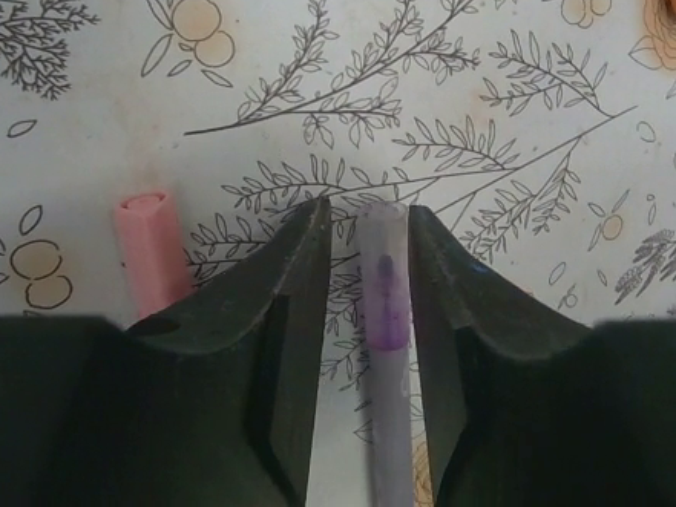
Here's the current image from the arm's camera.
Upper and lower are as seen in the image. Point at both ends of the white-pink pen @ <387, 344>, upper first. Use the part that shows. <380, 202> and <396, 506>
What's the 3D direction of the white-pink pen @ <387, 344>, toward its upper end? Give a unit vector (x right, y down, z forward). x=-0.08, y=-0.89, z=-0.44
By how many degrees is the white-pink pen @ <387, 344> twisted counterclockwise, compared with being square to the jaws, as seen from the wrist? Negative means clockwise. 4
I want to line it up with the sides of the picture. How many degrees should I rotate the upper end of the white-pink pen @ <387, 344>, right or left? Turn it 3° right
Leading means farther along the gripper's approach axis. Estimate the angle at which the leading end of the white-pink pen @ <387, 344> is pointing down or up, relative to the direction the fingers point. 56° up
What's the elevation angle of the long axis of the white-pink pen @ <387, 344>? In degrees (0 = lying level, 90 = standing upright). 1°
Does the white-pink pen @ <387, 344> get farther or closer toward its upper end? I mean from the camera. Closer
